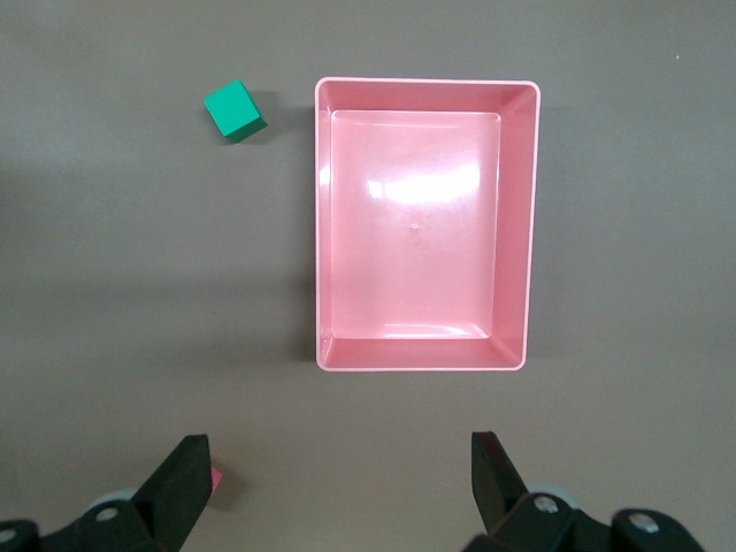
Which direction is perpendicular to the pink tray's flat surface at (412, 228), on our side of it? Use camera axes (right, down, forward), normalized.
[0.01, 0.14, -0.99]
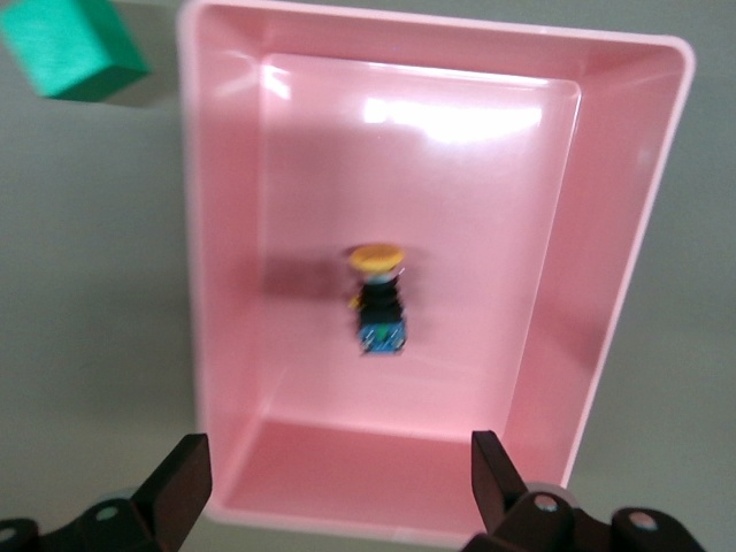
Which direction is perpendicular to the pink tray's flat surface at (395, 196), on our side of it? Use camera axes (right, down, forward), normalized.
[-0.06, 0.33, -0.94]
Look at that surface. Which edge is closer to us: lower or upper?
Upper.
